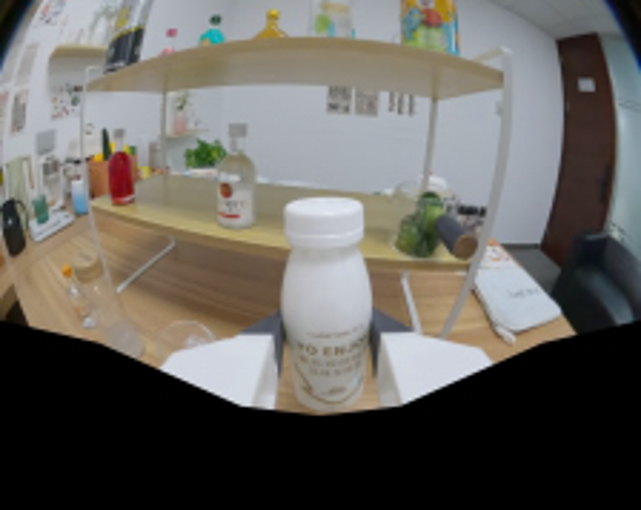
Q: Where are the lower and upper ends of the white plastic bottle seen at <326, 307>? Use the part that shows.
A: <329, 411> and <323, 198>
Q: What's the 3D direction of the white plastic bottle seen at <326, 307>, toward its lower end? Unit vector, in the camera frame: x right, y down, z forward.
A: x=0.03, y=0.94, z=0.34
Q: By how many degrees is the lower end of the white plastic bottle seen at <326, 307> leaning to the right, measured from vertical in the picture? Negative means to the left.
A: 2
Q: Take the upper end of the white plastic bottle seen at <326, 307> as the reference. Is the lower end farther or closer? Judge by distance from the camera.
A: Farther
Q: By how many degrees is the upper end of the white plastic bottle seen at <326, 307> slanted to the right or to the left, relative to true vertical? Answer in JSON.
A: {"direction": "left", "degrees": 8}
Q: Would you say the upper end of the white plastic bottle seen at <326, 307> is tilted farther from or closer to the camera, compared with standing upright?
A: Farther
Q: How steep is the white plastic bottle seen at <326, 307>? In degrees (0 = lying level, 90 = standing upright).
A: 77°
